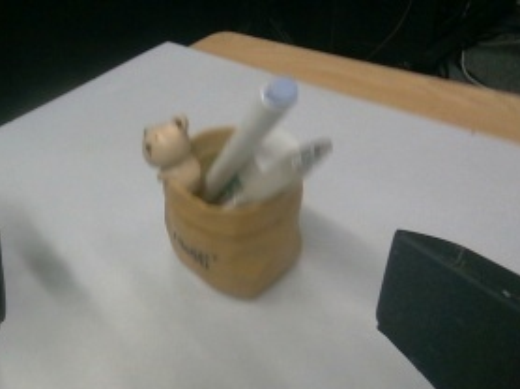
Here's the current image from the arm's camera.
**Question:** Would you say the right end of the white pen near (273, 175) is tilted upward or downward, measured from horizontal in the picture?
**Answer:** Up

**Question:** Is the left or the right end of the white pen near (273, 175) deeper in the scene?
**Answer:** Left

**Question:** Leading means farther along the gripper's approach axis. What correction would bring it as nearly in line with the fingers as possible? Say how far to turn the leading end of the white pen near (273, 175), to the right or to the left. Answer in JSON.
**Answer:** {"turn": "right", "degrees": 15}

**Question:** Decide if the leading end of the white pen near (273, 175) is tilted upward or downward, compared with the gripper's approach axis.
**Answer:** Down

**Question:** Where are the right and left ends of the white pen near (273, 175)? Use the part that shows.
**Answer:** (332, 147) and (219, 200)

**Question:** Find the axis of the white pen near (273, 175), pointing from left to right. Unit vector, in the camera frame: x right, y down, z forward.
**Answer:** [0.48, -0.20, -0.85]

